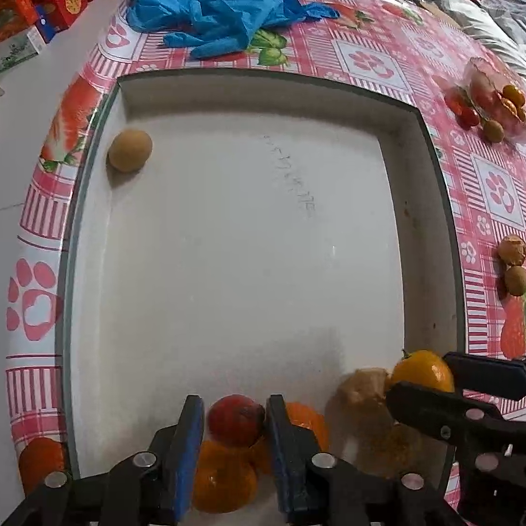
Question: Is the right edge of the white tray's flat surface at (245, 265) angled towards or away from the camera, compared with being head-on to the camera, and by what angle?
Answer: 4° away.

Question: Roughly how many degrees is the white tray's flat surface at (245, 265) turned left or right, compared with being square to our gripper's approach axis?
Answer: 2° right.

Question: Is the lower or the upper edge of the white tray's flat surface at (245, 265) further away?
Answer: Upper.

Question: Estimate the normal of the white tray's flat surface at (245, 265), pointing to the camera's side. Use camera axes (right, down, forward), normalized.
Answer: (0.13, -0.25, -0.96)

